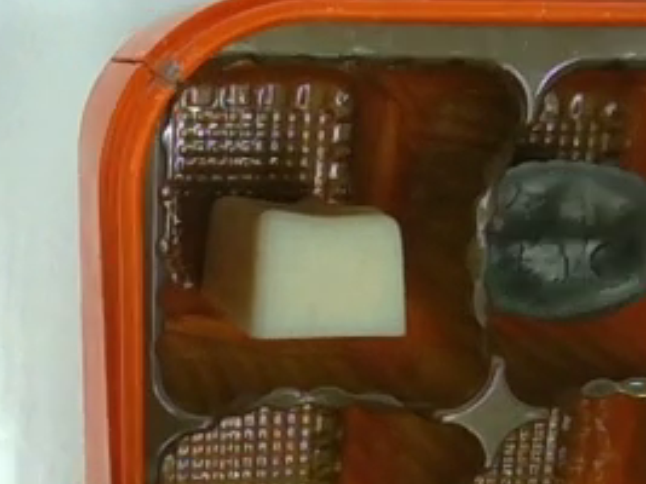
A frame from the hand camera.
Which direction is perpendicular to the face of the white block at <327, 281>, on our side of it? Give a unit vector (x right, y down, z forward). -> [0.31, 0.05, -0.95]
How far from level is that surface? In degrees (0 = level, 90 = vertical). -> 7 degrees
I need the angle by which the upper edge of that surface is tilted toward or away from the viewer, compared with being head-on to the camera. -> Toward the viewer by 5 degrees
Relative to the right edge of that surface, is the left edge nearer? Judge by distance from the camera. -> Yes
